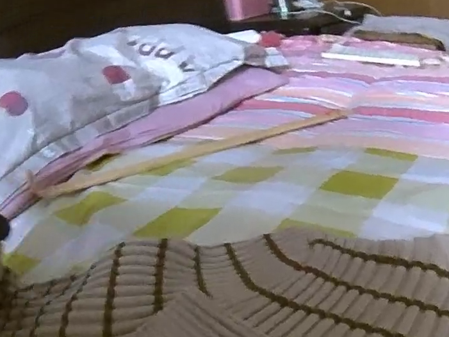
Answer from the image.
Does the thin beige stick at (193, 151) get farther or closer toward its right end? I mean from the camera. Farther.
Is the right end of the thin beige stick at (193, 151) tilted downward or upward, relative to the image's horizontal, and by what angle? 15° up.
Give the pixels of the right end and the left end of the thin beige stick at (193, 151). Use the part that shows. (350, 115) and (39, 200)
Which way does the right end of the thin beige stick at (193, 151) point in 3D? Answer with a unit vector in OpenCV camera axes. (0.84, -0.25, 0.48)
